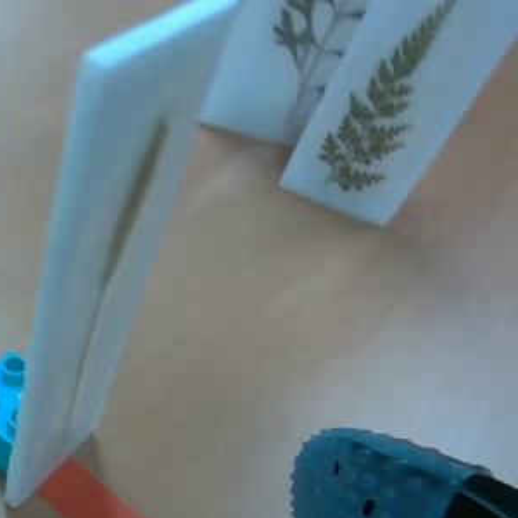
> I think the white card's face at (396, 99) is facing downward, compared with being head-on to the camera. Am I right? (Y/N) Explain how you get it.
Normal (right, down, forward): x=-0.24, y=0.52, z=-0.82
Result: Y
